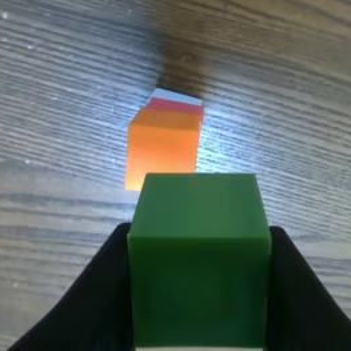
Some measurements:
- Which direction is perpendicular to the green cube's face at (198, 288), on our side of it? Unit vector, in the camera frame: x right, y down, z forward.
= x=-0.04, y=0.34, z=-0.94
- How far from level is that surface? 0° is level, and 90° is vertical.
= 3°
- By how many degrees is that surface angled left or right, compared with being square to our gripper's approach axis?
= Right by 1°
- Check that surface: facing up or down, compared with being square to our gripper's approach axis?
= Up
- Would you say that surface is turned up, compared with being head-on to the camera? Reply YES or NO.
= NO
